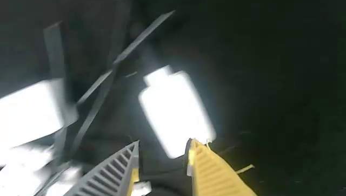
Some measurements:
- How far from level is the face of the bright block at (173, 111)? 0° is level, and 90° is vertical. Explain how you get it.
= Normal (right, down, forward): (0.02, 0.30, -0.95)
Up: (0.03, 0.30, -0.95)
Result: 0°
